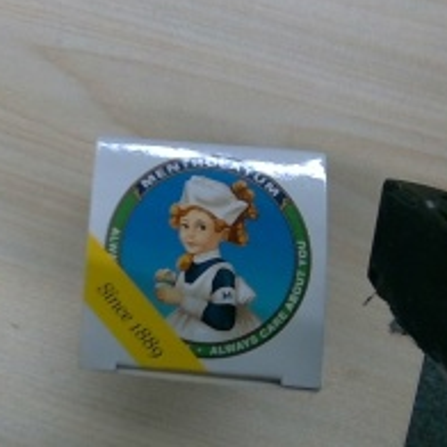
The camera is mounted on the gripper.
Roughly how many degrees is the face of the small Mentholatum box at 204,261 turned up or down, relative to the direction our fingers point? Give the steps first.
Normal (right, down, forward): [0.15, -0.05, -0.99]
Fingers: [-0.19, -0.40, 0.90]
Result: 26 deg up
